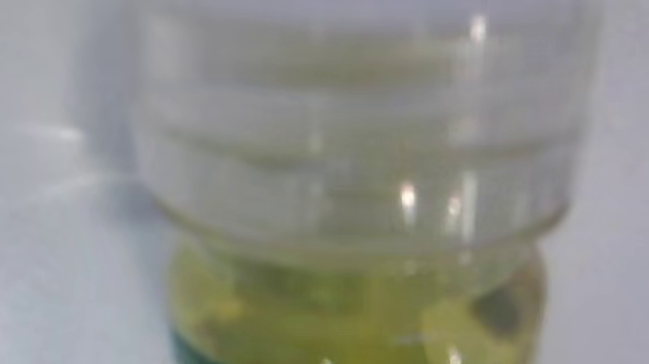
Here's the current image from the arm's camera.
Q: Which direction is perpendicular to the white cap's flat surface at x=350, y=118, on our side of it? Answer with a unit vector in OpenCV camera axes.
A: [0.06, 0.38, -0.92]
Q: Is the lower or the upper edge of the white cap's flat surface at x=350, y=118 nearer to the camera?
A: Upper
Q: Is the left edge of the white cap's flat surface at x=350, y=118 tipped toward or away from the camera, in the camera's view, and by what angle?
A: 5 degrees toward
